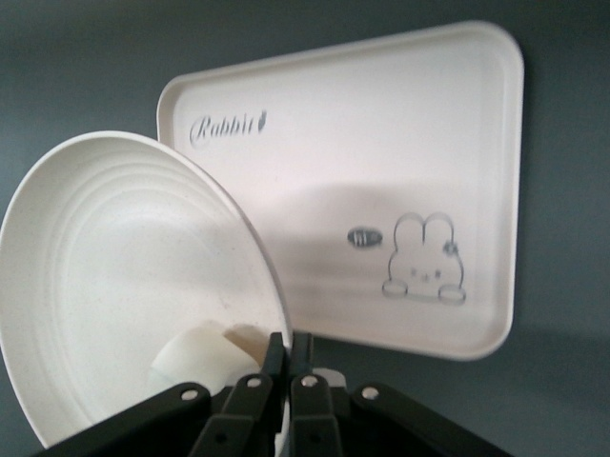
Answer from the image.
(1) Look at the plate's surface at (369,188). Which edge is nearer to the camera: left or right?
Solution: Right.
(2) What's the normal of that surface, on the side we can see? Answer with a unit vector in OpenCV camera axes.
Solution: x=-0.44, y=0.09, z=-0.89
